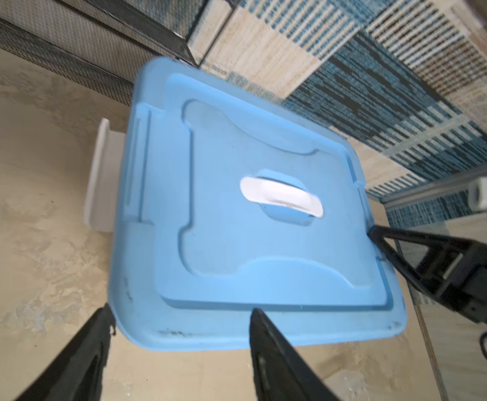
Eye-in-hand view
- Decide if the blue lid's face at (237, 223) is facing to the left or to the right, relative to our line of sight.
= Right
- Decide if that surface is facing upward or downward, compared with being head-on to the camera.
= Up
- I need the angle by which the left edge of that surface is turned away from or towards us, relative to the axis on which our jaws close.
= Towards by 24 degrees
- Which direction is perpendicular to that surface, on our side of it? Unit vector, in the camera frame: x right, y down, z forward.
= [0.63, -0.33, -0.70]
